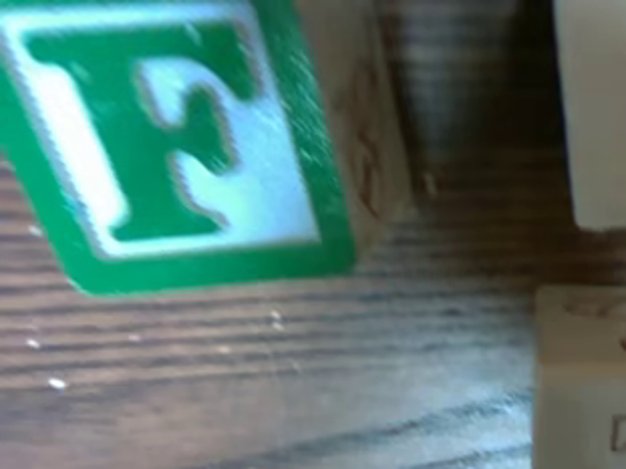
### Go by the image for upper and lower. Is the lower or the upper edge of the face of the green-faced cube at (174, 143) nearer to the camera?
upper

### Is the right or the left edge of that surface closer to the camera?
right

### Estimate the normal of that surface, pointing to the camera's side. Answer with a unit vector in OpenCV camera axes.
x=-0.30, y=0.28, z=-0.91

